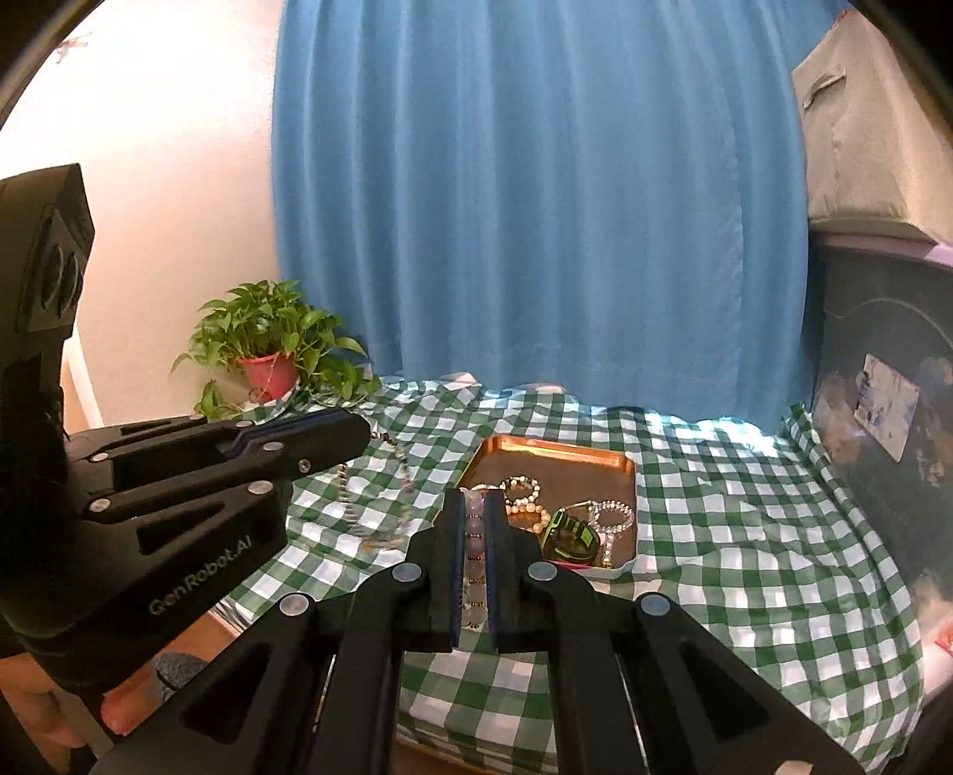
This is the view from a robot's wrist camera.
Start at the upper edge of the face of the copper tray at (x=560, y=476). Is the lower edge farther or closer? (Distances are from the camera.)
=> Closer.
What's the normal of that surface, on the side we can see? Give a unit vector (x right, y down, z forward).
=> x=-0.03, y=-0.92, z=-0.40
